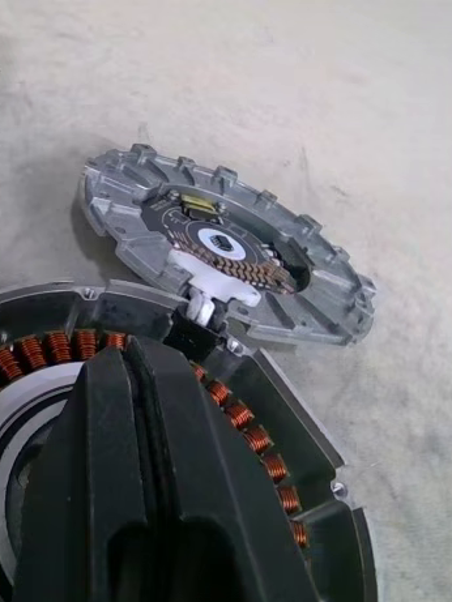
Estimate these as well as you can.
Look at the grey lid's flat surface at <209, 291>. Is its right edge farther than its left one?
yes

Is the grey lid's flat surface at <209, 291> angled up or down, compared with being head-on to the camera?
up

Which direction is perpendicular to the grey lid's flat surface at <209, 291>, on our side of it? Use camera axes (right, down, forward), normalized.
(0.47, -0.73, -0.50)

